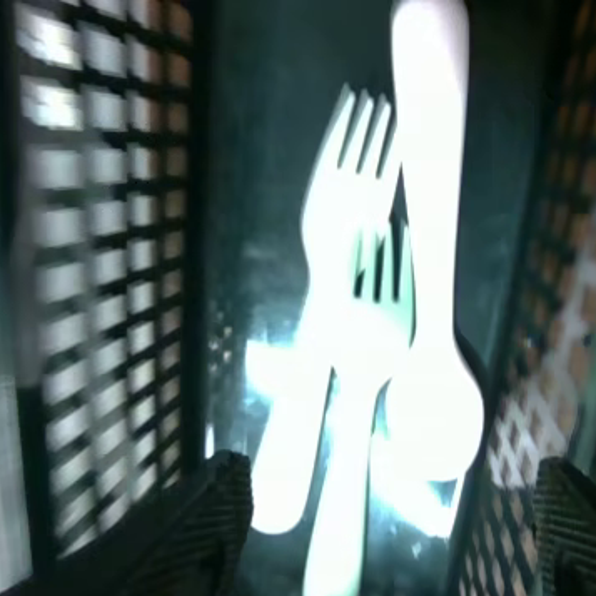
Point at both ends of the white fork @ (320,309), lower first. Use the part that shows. (269,533) and (370,94)
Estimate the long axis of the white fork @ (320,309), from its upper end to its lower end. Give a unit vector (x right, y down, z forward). [-0.20, 0.93, 0.32]
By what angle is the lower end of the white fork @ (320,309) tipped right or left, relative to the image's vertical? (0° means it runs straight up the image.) 13 deg left
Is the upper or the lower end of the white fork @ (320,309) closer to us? upper
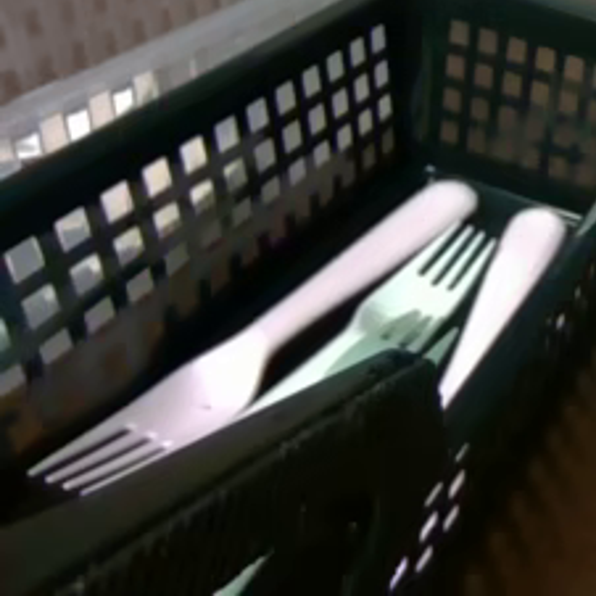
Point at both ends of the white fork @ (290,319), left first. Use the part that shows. (60,500) and (464,180)
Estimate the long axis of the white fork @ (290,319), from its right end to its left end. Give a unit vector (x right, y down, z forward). [-0.65, 0.57, -0.50]
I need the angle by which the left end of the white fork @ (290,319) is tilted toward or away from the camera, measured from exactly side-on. 31 deg toward
